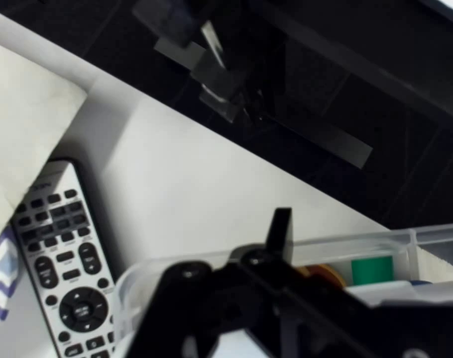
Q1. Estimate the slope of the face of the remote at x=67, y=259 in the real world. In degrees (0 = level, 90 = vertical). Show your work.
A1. Normal (right, down, forward): x=-0.14, y=0.02, z=-0.99
Up: x=-0.12, y=0.00, z=-0.99
Result: 2 deg

